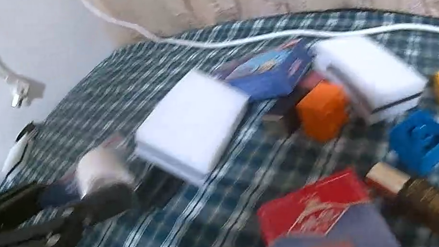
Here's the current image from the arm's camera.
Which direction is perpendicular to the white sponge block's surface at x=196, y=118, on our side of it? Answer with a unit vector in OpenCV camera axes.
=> (0.23, -0.59, -0.78)
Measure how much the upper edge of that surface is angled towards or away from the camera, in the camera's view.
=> 38 degrees away from the camera
